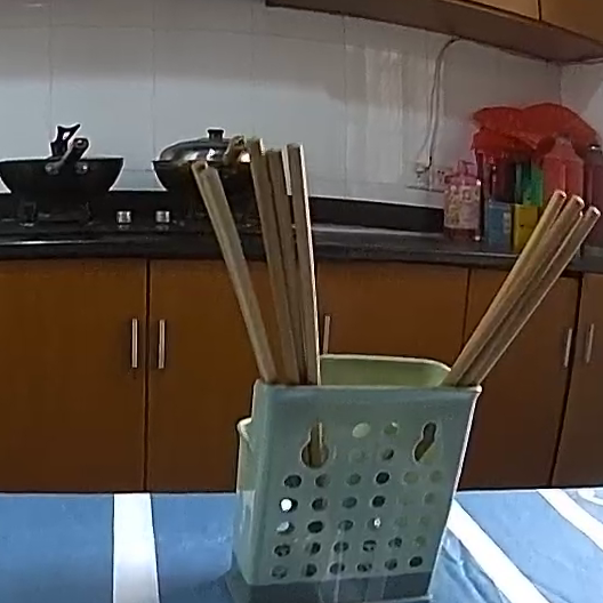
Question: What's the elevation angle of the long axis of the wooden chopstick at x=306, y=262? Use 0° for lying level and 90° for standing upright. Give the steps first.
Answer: Ends: upper x=293, y=143; lower x=314, y=383
Axis, lower to upper (right, down, forward): (-0.07, -0.87, -0.49)
Up: (0.08, -0.99, -0.14)
Result: 67 deg

